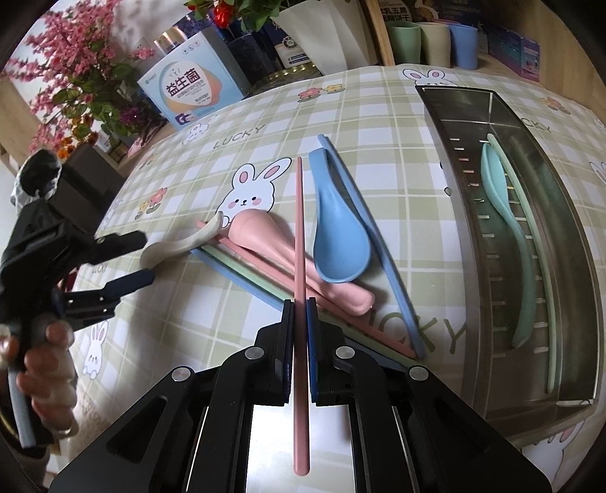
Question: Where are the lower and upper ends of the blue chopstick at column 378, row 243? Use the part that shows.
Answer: column 422, row 357 and column 321, row 134

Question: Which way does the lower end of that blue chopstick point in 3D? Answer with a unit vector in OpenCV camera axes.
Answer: [0.21, 0.80, -0.56]

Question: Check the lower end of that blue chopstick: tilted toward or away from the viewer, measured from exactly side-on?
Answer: Toward

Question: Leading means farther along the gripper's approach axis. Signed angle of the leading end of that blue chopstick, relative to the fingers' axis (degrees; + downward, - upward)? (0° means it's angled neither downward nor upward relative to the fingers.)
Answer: -41

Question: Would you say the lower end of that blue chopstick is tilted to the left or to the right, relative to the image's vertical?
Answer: Right

